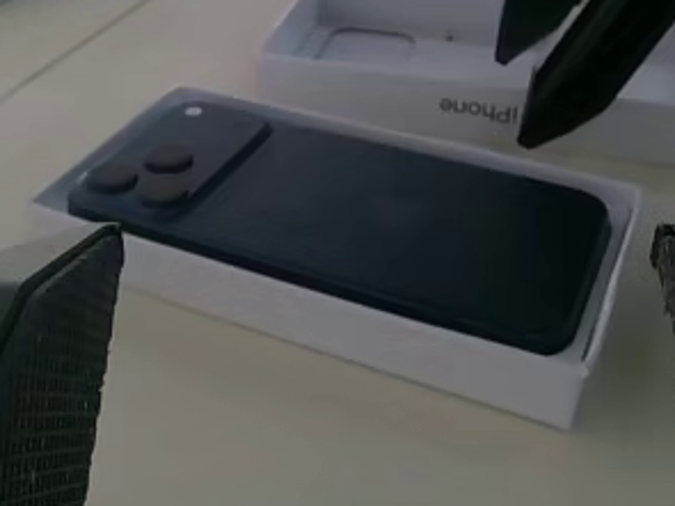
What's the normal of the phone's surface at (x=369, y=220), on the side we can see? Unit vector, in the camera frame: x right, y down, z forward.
x=0.02, y=-0.78, z=-0.62
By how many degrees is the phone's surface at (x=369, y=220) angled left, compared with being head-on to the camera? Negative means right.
-4
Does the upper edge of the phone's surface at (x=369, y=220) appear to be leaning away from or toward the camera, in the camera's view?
away
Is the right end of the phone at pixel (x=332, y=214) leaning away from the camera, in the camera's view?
no
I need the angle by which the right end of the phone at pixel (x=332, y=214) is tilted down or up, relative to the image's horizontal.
down by 17°
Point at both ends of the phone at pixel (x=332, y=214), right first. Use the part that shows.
(x=594, y=296) and (x=76, y=134)
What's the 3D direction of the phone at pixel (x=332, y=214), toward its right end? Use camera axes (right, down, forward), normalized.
x=0.89, y=0.29, z=-0.34
